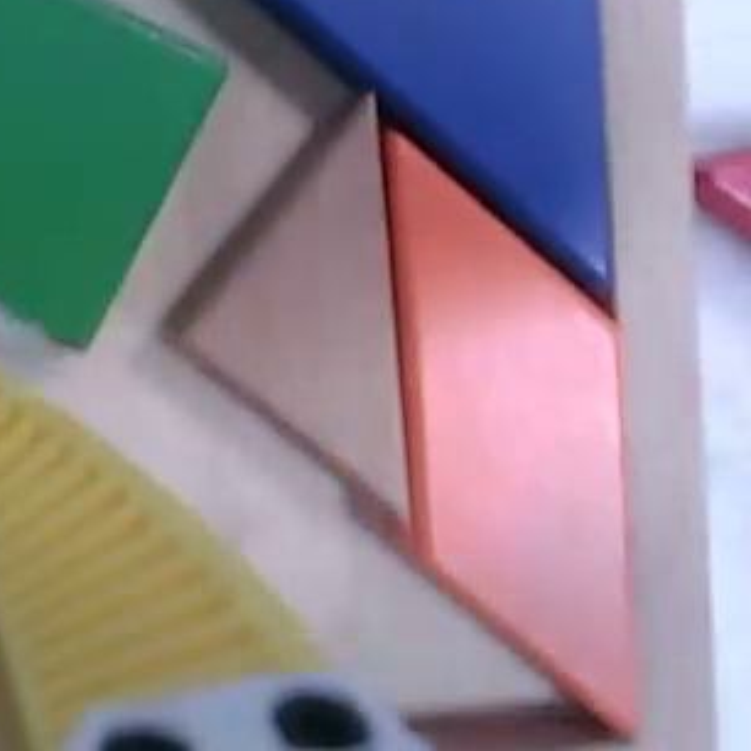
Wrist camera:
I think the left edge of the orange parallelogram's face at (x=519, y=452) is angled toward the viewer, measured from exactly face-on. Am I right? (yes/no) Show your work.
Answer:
Normal (right, down, forward): [0.39, 0.27, -0.88]
Result: yes
